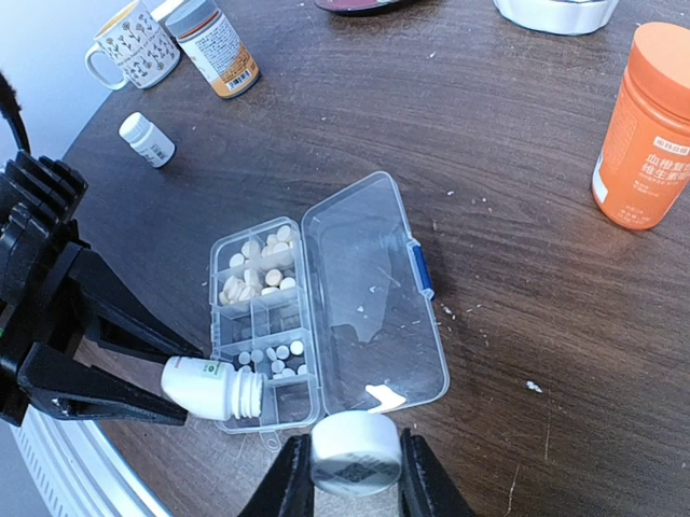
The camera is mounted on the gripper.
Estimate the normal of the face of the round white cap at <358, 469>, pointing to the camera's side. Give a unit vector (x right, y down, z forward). (0.03, 0.37, -0.93)
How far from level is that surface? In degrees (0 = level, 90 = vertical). 51°
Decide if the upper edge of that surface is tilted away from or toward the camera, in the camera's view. Toward the camera
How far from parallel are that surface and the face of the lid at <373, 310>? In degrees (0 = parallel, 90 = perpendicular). 51°
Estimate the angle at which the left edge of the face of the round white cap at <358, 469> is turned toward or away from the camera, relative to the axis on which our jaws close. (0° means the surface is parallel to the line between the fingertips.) 3° toward the camera
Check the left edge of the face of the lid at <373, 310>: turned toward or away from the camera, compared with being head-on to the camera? Away from the camera
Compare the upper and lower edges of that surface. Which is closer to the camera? The lower edge
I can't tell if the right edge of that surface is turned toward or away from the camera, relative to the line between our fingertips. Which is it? Toward the camera
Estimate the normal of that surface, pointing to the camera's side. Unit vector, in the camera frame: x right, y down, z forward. (-0.32, -0.41, -0.86)
